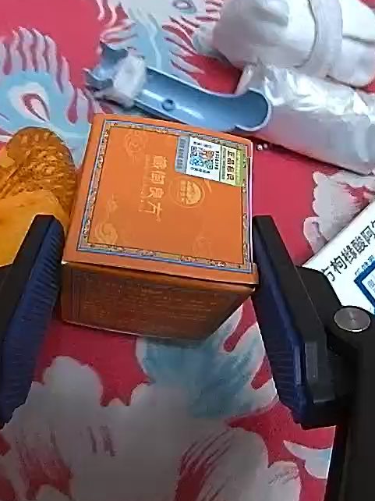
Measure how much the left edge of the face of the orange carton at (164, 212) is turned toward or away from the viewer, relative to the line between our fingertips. toward by 6°
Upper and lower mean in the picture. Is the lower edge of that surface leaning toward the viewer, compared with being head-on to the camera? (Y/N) Y
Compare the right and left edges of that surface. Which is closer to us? left
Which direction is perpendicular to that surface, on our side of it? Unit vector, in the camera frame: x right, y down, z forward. (0.17, -0.38, -0.91)
